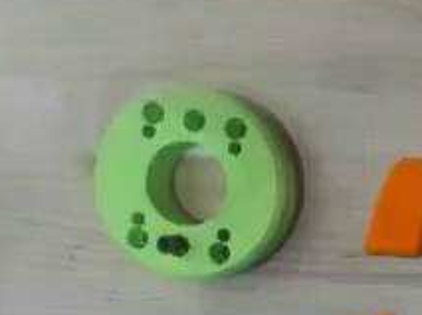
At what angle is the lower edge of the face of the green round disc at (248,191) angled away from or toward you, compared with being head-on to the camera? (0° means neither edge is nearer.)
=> Toward by 2 degrees
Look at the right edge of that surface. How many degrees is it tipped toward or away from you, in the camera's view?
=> Toward by 25 degrees
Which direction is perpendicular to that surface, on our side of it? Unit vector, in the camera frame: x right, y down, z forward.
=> [-0.46, -0.07, -0.89]
